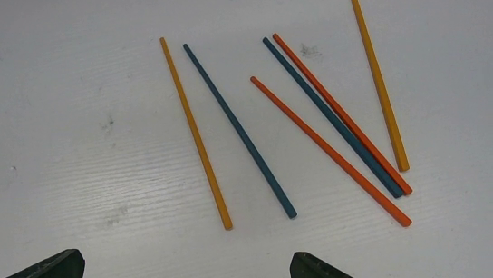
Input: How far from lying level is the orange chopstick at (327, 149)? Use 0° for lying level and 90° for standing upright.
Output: 0 deg
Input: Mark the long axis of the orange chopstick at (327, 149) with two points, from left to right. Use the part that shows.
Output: (251, 77) and (408, 225)
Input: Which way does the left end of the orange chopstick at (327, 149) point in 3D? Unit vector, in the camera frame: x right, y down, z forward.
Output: x=-0.71, y=-0.68, z=0.18
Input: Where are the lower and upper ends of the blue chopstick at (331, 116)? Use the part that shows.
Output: (400, 196) and (263, 39)
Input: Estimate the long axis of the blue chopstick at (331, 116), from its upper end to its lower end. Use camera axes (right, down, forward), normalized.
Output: x=0.63, y=0.75, z=-0.21
